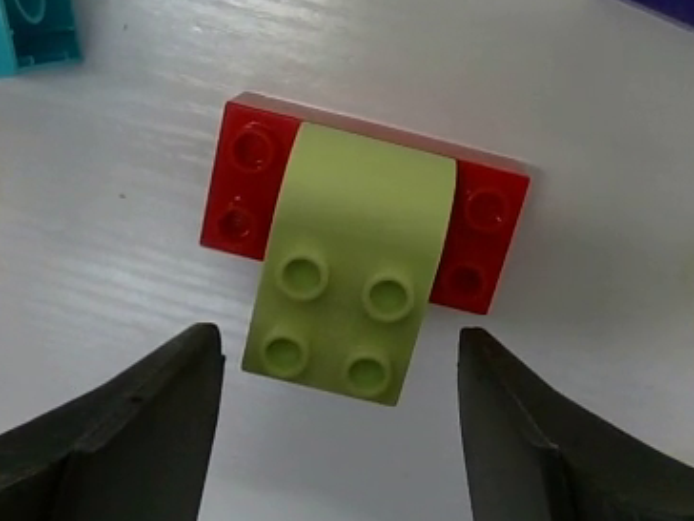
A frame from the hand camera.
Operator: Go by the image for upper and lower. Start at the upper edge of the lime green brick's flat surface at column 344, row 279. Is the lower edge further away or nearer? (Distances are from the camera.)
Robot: further away
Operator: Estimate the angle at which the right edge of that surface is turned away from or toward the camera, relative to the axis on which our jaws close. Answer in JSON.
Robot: {"direction": "toward", "degrees": 2}
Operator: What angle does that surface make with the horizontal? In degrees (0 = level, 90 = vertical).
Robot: 1°
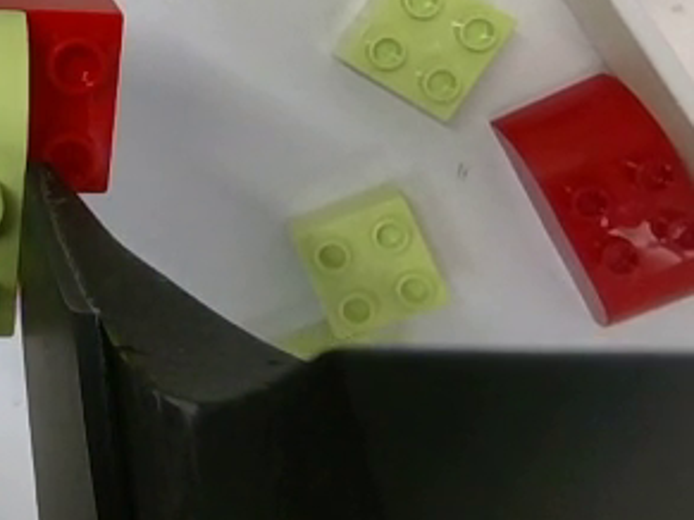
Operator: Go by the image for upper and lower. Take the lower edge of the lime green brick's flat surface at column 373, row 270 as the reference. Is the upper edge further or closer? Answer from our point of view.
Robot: closer
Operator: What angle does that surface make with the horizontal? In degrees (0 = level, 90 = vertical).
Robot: 3°
